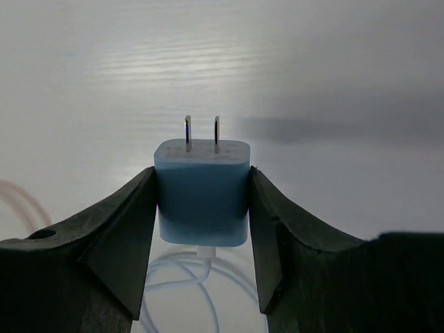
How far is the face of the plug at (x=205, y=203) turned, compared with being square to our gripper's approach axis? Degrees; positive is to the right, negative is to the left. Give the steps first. Normal (right, down, forward): (-0.06, 0.37, -0.93)
Fingers: (-0.01, -0.82, 0.57)
Result: -5
